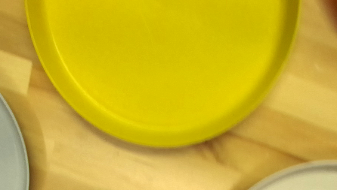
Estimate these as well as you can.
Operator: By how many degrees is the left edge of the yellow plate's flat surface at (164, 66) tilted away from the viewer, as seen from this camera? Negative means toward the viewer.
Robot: 6
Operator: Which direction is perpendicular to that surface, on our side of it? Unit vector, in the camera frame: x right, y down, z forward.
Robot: x=-0.09, y=0.04, z=-1.00
